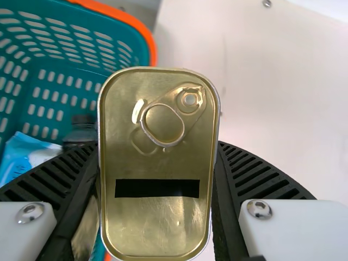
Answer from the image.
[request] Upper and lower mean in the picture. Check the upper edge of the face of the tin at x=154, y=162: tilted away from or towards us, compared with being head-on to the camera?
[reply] towards us
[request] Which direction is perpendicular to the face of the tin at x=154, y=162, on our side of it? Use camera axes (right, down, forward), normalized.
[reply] x=0.07, y=0.12, z=-0.99
